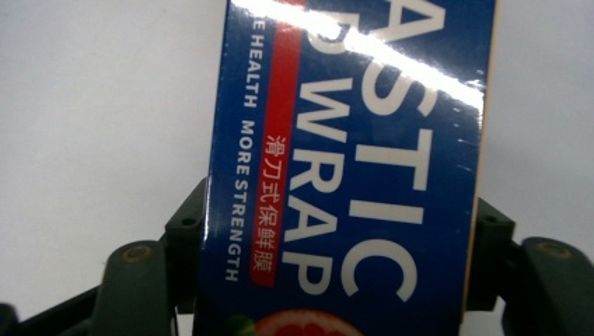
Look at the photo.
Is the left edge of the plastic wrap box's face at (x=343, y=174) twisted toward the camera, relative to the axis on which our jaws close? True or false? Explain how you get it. Normal (right, down, forward): (-0.14, 0.08, -0.99)
Line between the fingertips: (1.00, 0.01, 0.01)
Result: False
